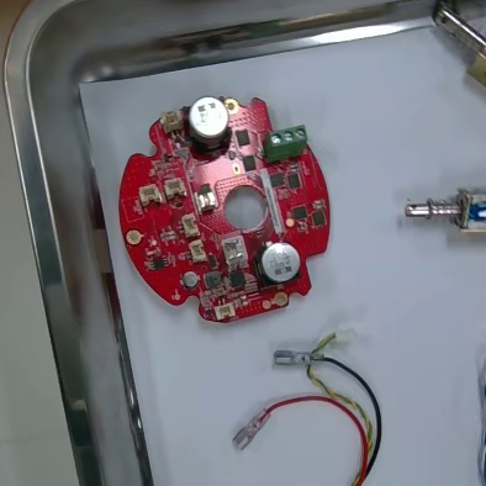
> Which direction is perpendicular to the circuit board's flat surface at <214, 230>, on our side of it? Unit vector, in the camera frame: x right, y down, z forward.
[0.10, -0.13, -0.99]
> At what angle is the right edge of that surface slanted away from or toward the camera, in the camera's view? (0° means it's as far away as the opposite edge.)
2 degrees away
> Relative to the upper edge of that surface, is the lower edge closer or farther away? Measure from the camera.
Closer
